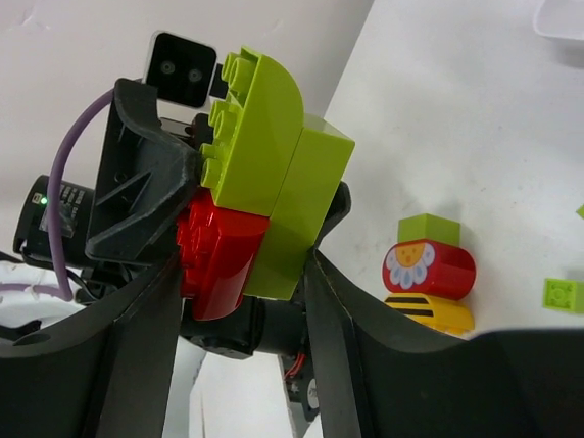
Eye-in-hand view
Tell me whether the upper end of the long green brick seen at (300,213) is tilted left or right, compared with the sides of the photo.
right
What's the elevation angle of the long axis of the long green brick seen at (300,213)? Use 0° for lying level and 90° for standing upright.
1°
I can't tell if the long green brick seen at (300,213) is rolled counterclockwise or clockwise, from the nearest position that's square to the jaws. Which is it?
clockwise
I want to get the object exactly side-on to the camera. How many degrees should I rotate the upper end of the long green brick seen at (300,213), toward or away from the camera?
turn it away from the camera by 20°
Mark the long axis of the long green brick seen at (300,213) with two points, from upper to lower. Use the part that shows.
(335,123) and (264,301)
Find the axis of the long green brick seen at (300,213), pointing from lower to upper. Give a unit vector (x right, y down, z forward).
(0.34, -0.87, -0.35)
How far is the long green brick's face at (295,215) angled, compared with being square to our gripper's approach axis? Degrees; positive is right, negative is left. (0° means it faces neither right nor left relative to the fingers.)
11
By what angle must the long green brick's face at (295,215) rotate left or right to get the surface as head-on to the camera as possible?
turn it left by 17°
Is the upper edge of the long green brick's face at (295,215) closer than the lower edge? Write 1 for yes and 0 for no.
1
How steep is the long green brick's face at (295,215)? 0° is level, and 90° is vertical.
88°
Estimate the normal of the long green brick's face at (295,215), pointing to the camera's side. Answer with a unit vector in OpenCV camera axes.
(0.25, 0.44, -0.86)
